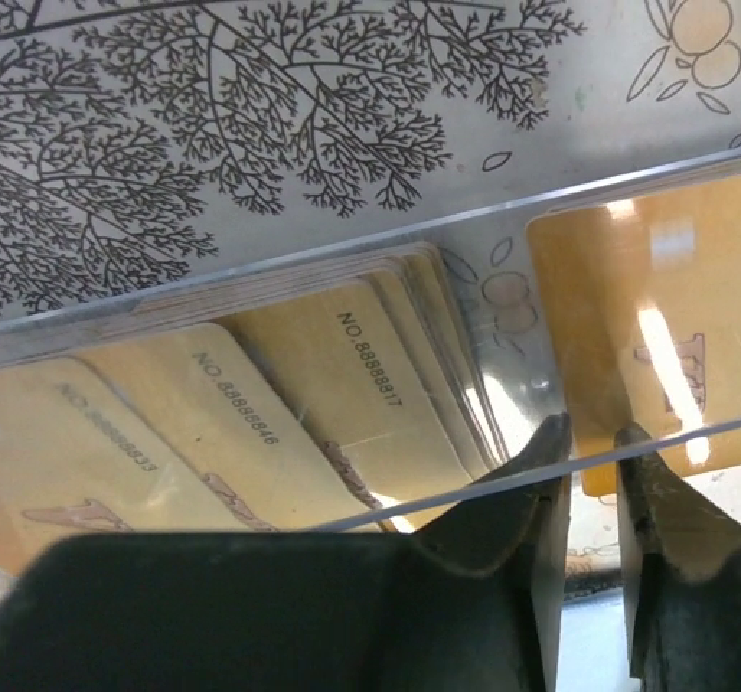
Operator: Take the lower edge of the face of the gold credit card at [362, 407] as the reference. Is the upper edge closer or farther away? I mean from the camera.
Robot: Closer.
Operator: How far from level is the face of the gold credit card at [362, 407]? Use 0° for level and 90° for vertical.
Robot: 9°.
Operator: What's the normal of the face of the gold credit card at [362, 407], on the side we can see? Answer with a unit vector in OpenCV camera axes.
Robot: (-0.03, 0.54, -0.84)
